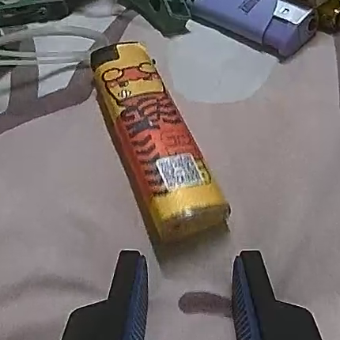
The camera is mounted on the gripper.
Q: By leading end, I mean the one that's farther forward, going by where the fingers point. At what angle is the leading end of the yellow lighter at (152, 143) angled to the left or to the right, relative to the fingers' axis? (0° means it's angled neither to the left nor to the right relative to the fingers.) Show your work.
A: Ends: upper (111, 45); lower (195, 241)
Axis, lower to upper (right, down, forward): (-0.31, -0.71, 0.63)
Fingers: (0.04, -0.31, 0.95)
Result: Left by 23 degrees
